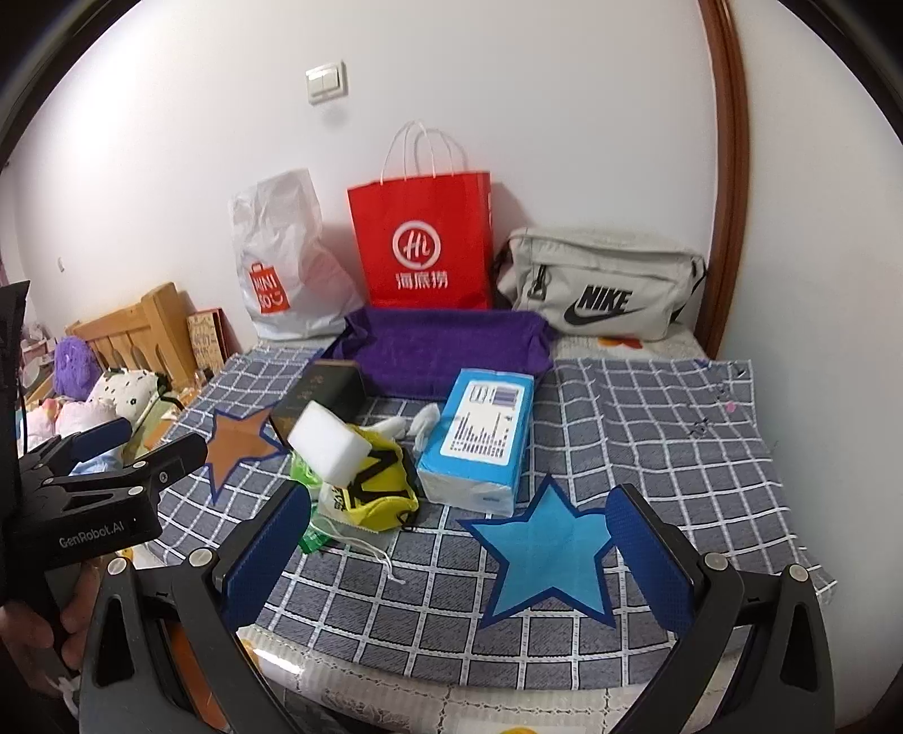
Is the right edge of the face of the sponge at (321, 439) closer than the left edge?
Yes
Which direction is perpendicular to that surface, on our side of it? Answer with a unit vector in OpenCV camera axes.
[-0.38, -0.48, -0.79]
